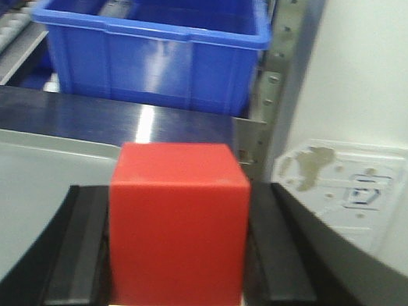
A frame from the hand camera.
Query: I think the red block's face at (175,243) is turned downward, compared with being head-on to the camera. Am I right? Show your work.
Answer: Normal (right, down, forward): (0.14, 0.37, -0.92)
Result: Yes.
